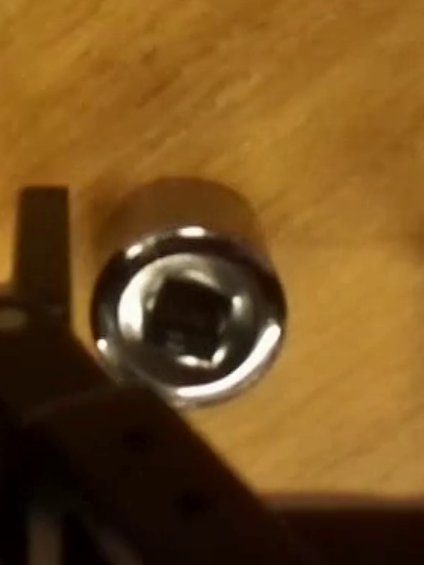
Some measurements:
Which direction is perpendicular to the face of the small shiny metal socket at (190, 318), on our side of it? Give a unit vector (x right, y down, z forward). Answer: [0.10, 0.19, -0.98]
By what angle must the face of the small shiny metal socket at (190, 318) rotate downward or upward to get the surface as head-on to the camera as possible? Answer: Turn it up by 13°
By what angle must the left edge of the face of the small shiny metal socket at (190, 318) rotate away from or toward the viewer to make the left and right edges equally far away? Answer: Turn it away from the viewer by 5°
